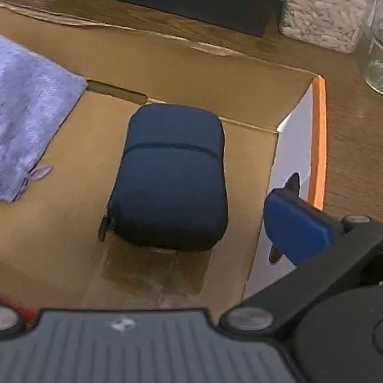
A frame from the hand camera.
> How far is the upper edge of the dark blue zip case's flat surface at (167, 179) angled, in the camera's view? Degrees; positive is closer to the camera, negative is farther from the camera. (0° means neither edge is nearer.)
-45
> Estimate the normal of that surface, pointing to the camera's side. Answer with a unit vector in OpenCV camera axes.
(0.05, -0.69, -0.72)
